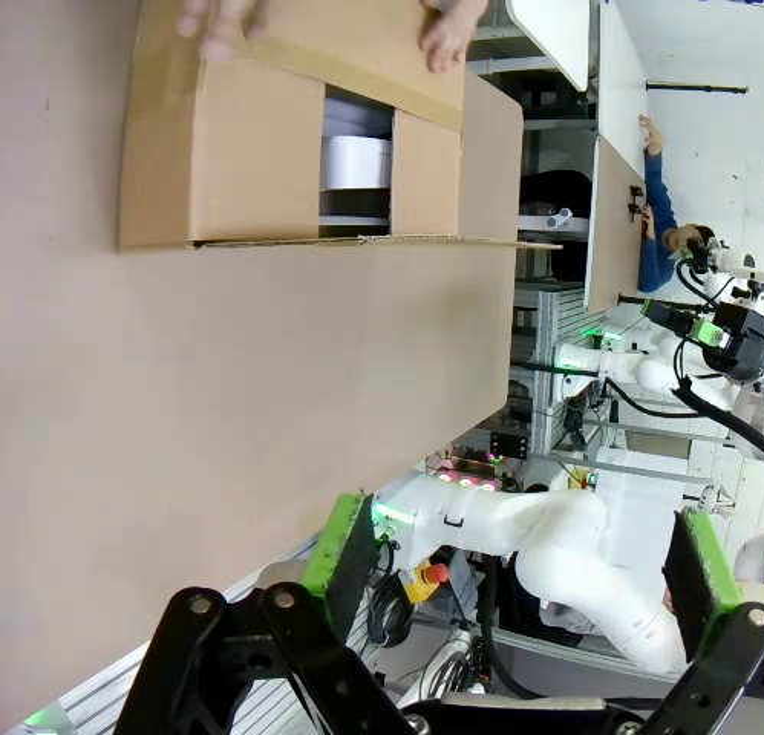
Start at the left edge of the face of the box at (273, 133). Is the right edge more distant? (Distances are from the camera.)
Yes.
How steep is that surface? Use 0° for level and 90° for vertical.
1 deg.
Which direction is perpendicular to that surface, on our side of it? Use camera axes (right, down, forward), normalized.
(0.82, 0.14, -0.56)
